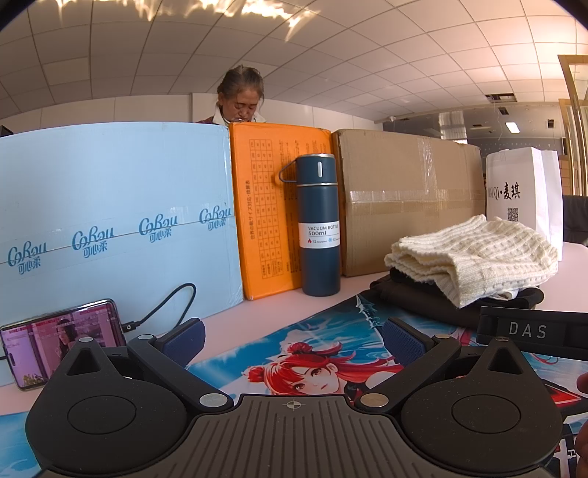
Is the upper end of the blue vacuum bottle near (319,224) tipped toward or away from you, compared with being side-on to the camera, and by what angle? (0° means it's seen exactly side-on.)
toward by 7 degrees
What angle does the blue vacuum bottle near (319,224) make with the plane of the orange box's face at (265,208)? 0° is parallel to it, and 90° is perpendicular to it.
2 degrees
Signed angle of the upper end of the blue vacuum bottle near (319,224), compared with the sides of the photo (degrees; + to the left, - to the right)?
3
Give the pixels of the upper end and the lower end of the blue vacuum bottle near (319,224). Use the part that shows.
(315,153) and (321,296)
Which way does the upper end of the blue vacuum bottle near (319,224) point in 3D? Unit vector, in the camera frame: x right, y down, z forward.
(-0.06, -0.99, -0.16)
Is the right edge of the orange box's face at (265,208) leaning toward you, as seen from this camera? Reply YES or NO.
NO
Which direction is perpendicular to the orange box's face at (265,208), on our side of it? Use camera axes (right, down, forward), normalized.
(0.54, 0.06, -0.84)
